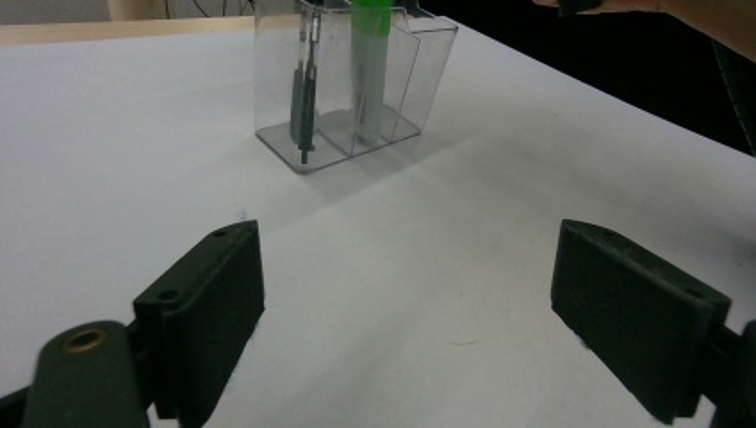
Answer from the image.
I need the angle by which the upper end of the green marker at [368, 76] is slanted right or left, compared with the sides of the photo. 1 deg right
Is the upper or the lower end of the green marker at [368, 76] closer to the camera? upper
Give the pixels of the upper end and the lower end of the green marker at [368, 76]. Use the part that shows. [369, 0] and [367, 145]
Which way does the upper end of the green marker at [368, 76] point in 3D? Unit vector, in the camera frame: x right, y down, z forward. (0.03, -0.60, -0.80)
